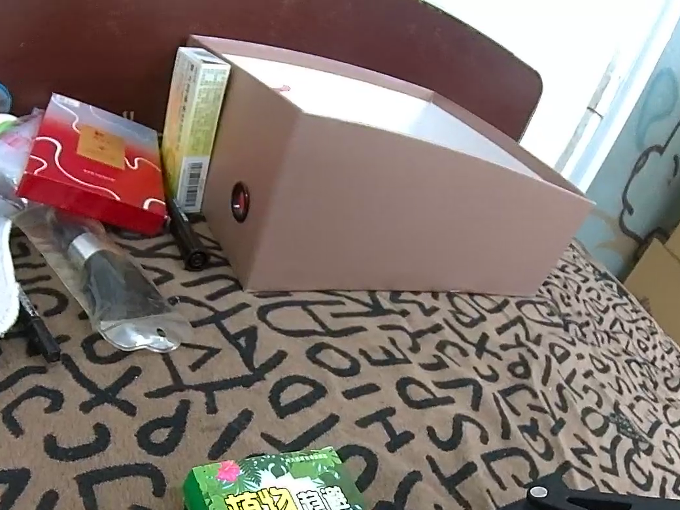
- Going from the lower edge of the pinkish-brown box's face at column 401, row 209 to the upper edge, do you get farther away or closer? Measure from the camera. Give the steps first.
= Normal (right, down, forward): x=0.43, y=0.59, z=-0.68
Result: Closer.
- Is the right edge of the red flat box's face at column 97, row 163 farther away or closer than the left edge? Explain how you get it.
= Normal (right, down, forward): x=0.68, y=-0.65, z=-0.34
Result: Farther away.
